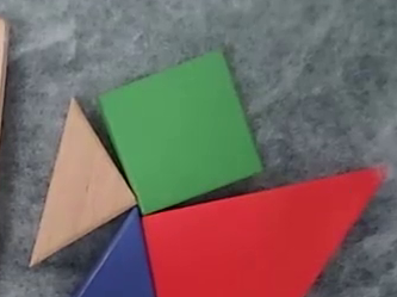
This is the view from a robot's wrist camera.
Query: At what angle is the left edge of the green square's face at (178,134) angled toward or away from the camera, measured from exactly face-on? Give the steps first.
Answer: Normal (right, down, forward): x=0.23, y=-0.15, z=-0.96
Result: 11° toward
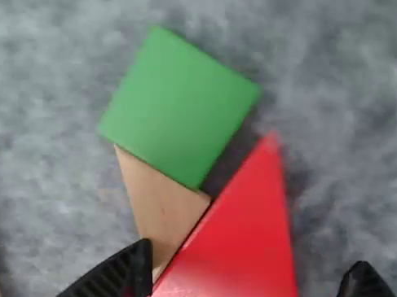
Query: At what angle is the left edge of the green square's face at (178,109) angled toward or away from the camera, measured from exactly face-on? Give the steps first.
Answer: Normal (right, down, forward): x=-0.06, y=0.08, z=-0.99
Result: 6° away
